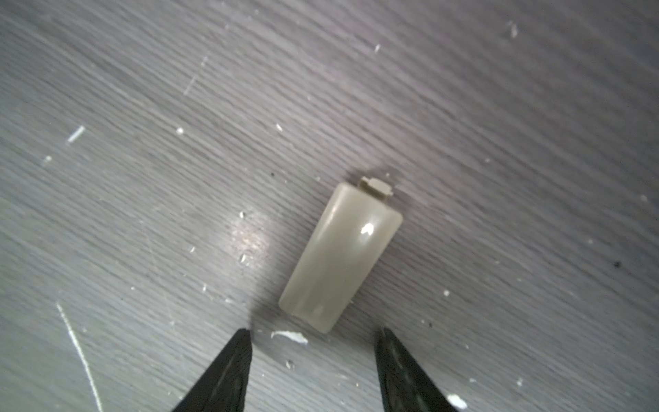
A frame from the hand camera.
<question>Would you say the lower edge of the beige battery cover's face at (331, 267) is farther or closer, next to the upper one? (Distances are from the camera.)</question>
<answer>farther</answer>
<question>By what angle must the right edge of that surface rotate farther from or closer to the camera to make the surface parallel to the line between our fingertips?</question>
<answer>turn it 7 degrees farther from the camera</answer>
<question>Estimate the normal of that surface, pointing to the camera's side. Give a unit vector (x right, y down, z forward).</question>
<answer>[-0.05, 0.28, -0.96]</answer>
